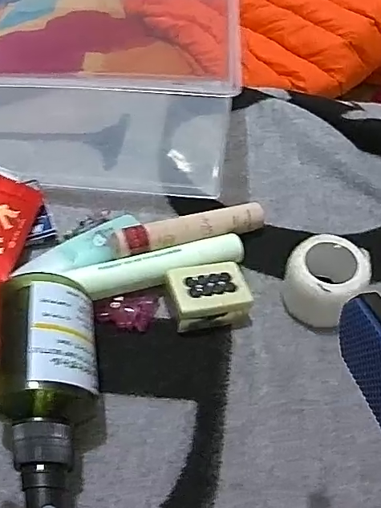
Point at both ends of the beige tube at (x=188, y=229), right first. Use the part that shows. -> (x=263, y=211) and (x=112, y=246)
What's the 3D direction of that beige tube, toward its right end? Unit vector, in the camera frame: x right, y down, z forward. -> x=0.87, y=-0.21, z=0.45
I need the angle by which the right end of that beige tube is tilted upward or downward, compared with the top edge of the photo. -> Upward by 13°
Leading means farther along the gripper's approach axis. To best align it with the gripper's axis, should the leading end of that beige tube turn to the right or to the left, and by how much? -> Turn it to the left by 67°
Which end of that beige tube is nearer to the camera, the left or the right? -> The left end
